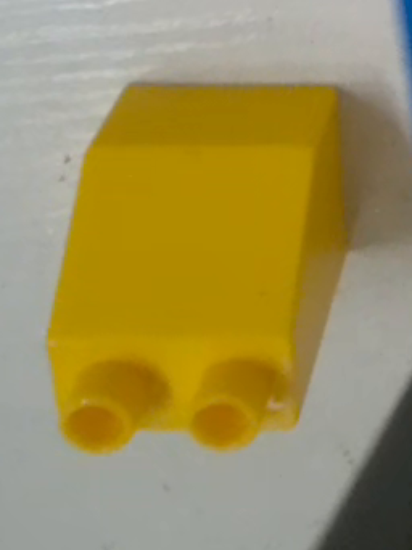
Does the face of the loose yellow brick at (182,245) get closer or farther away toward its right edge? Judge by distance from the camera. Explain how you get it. Normal (right, down, forward): (-0.25, -0.14, -0.96)
Result: closer
